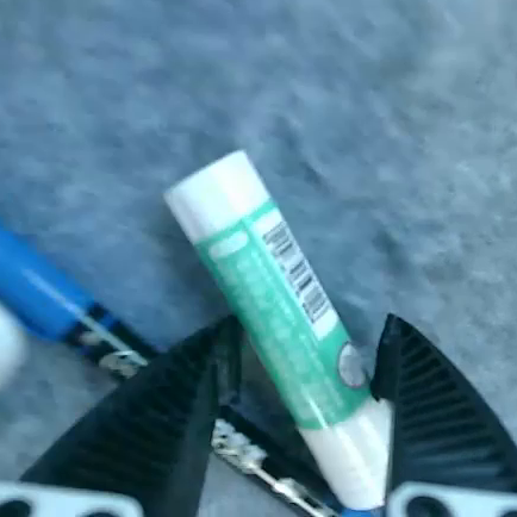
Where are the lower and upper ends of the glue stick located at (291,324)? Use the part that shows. (384,503) and (209,165)
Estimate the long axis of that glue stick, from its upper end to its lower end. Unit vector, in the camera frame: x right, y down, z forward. (0.46, 0.88, 0.10)
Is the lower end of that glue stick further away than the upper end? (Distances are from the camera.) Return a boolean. true
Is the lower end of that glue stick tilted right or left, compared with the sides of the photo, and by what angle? right by 27°
